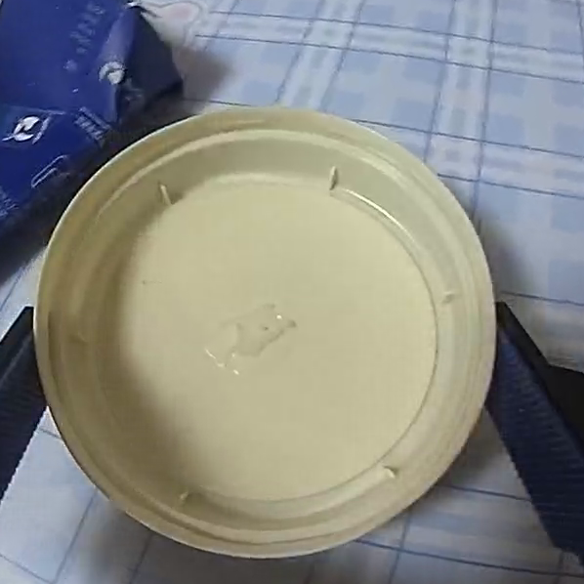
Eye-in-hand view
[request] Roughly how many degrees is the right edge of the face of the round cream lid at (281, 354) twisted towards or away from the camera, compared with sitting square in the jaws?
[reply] Towards by 7°
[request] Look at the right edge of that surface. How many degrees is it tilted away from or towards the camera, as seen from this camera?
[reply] Towards by 5°
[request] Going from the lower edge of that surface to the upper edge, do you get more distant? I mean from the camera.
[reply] Yes
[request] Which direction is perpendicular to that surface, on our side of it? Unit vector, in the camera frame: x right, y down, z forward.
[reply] (-0.08, -0.35, -0.93)
